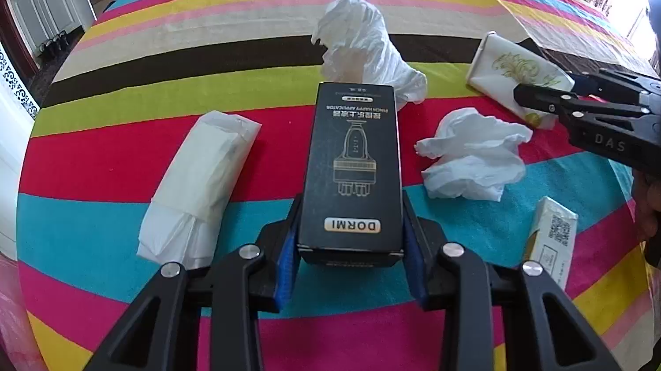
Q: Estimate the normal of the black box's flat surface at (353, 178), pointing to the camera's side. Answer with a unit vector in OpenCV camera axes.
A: x=-0.01, y=-0.42, z=-0.91
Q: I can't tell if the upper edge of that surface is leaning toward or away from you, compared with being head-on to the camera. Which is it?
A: Away.
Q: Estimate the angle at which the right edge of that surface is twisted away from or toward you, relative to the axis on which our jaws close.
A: Away by 3 degrees.
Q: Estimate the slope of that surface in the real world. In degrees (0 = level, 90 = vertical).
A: 1 degree.
